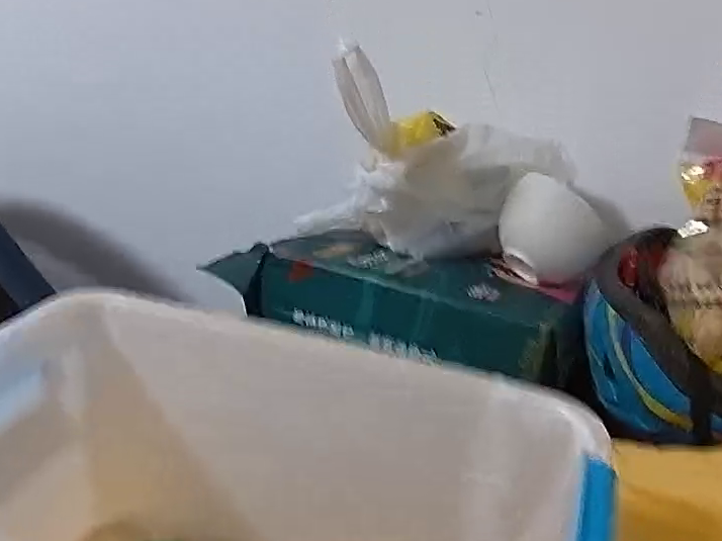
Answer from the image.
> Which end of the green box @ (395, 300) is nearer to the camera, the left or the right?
Right
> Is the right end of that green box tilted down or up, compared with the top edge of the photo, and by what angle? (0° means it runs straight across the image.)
Down by 13°
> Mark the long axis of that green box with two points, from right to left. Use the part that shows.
(583, 345) and (207, 259)
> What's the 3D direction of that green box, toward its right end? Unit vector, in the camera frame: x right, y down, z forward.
[0.89, 0.19, -0.42]
